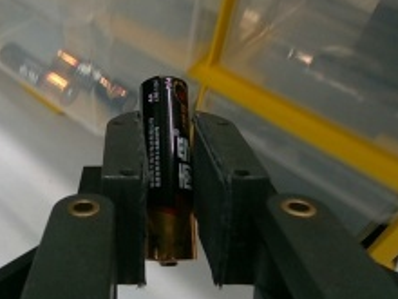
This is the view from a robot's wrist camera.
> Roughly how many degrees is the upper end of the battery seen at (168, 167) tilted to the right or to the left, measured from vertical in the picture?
3° left.
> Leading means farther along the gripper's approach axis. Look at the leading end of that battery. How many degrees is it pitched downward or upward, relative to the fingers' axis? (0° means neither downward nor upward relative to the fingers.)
47° up.
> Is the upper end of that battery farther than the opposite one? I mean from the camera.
Yep.
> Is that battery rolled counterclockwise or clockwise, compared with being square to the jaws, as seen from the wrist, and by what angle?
1° CCW.
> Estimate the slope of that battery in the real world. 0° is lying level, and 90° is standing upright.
20°.
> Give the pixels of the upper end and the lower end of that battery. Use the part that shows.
(163, 76) and (172, 263)
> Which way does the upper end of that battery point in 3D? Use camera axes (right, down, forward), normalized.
[-0.08, -0.93, 0.36]
